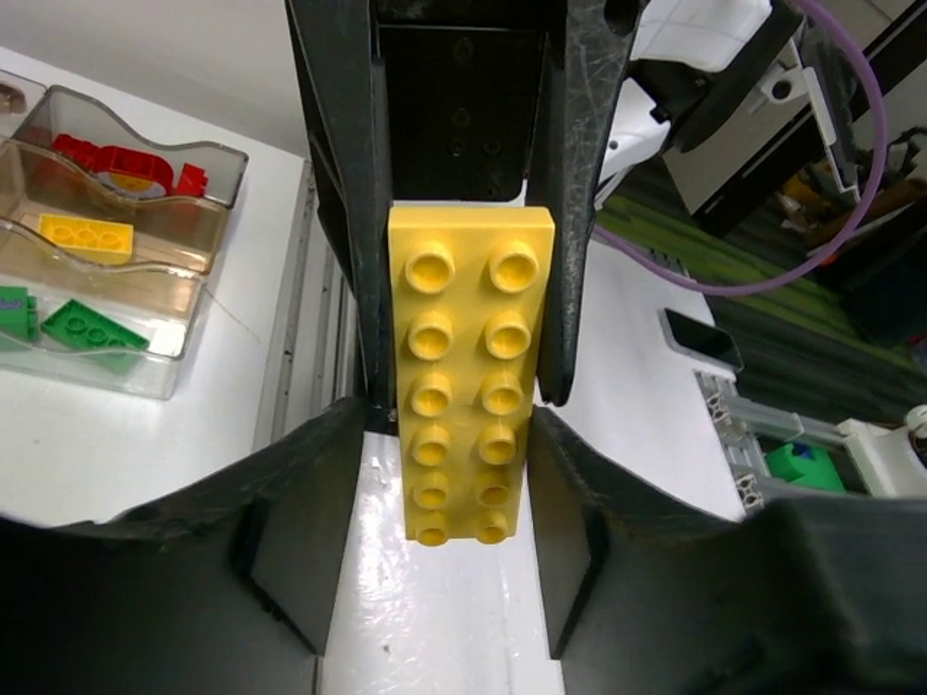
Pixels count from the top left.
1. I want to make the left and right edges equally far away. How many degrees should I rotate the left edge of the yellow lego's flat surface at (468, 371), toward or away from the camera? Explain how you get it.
Normal (right, down, forward): [0.07, 0.55, -0.83]
Result: Turn it 5 deg away from the camera.
